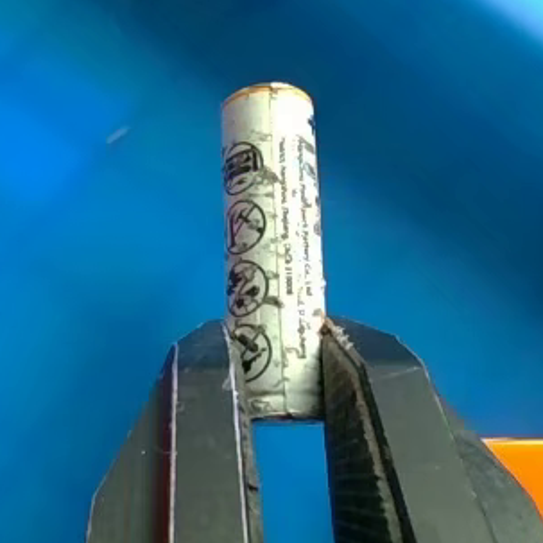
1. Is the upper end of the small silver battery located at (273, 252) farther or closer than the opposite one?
farther
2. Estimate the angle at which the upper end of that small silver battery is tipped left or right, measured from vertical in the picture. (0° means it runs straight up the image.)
3° left
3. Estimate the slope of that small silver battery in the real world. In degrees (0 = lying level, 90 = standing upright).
3°
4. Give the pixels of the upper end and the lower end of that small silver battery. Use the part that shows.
(265, 83) and (280, 417)
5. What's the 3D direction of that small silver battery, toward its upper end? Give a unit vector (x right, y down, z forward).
x=-0.04, y=-0.94, z=0.35
